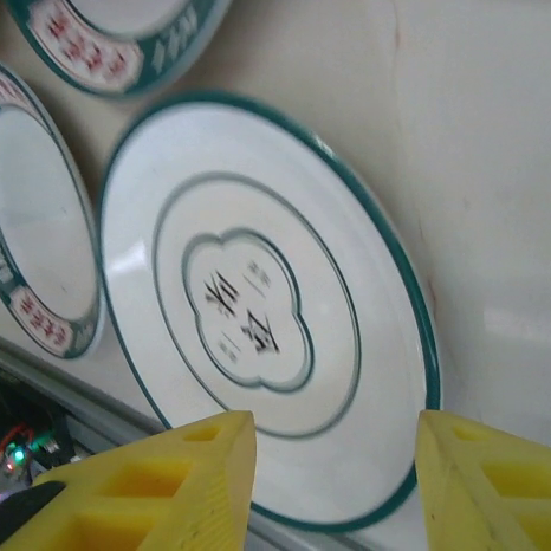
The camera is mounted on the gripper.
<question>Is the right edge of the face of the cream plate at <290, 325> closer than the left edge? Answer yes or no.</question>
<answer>Yes.</answer>
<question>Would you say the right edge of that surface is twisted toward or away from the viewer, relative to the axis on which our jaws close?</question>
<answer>Toward.</answer>
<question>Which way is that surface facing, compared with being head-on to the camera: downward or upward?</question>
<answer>Down.</answer>
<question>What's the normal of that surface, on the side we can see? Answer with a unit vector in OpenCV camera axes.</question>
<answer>x=-0.66, y=0.27, z=-0.70</answer>
